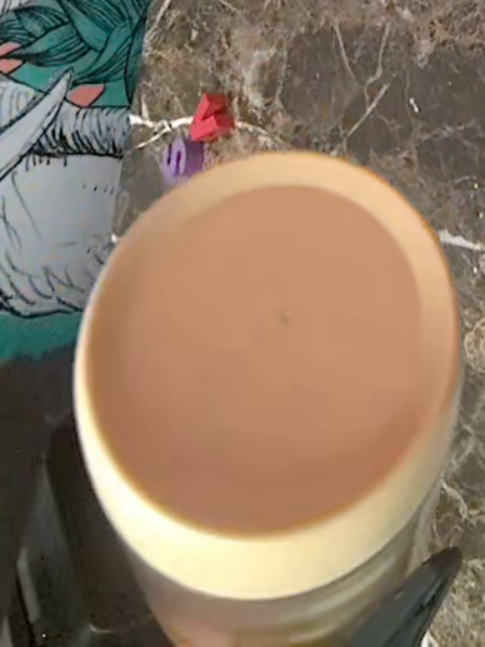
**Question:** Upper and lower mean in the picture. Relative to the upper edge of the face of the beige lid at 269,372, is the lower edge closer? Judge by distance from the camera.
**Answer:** yes

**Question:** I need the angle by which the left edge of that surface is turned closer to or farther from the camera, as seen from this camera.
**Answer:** 3 degrees farther

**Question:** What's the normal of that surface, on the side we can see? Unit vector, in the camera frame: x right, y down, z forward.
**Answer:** x=-0.07, y=-0.43, z=-0.90

